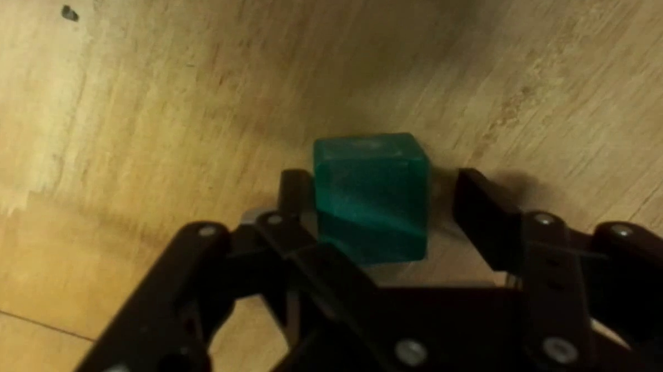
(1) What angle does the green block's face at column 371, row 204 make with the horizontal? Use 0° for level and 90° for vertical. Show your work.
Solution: Normal (right, down, forward): x=0.04, y=0.30, z=-0.95
Up: x=0.02, y=0.37, z=-0.93
Result: 4°
